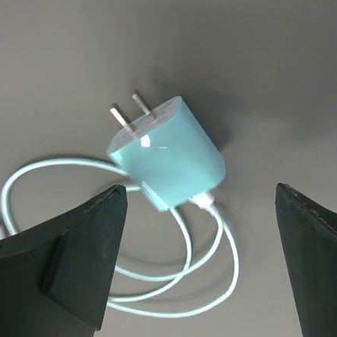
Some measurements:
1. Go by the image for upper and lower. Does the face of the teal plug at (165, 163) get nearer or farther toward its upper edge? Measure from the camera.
nearer
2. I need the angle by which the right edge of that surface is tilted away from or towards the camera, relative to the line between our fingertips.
away by 2°
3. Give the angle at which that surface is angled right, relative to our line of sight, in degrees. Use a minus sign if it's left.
-5
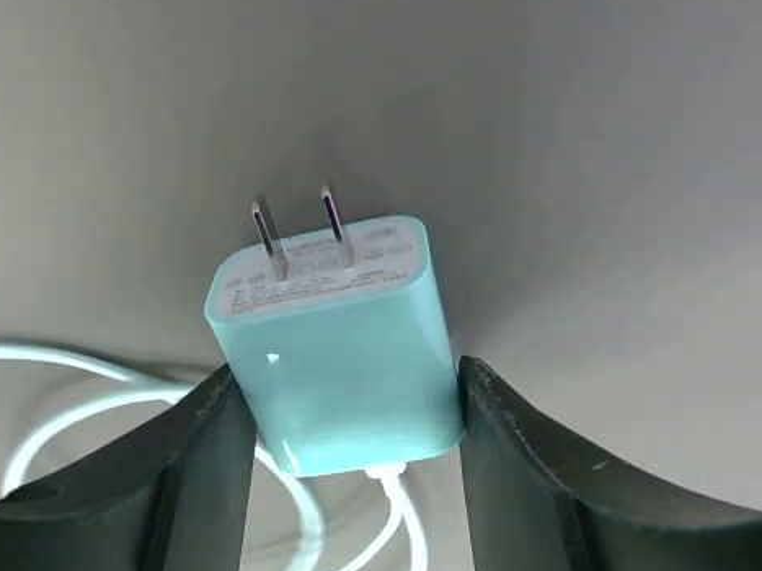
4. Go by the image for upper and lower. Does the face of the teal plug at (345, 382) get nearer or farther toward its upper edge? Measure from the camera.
nearer
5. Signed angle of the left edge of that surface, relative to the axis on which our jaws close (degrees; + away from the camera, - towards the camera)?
0
